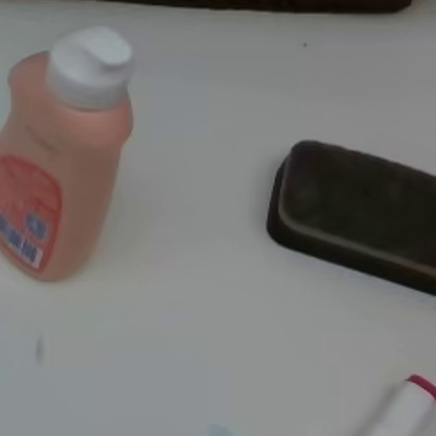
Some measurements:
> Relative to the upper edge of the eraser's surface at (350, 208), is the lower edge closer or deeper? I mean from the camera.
Closer
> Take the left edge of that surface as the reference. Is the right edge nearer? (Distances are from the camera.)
Nope
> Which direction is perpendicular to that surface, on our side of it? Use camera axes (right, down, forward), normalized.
[0.26, -0.53, -0.81]
